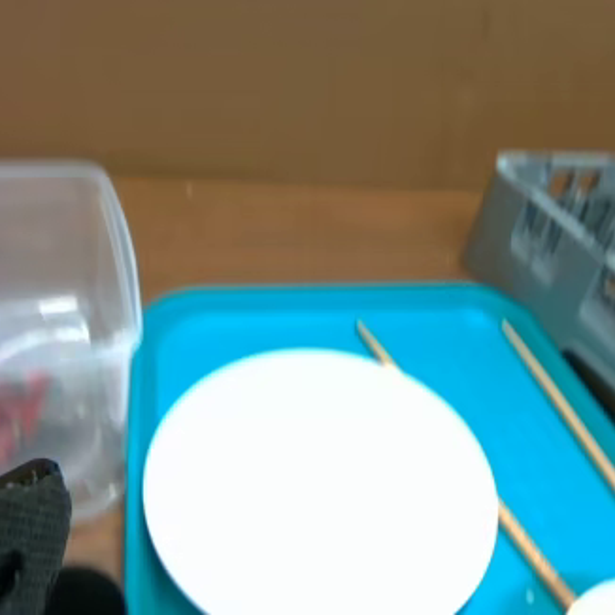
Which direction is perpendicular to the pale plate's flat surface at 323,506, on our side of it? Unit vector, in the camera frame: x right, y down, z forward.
[0.12, -0.78, -0.62]

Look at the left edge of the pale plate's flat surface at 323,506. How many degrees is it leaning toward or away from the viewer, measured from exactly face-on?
toward the viewer by 9 deg

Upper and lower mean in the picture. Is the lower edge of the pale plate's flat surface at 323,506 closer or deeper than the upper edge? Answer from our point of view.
closer

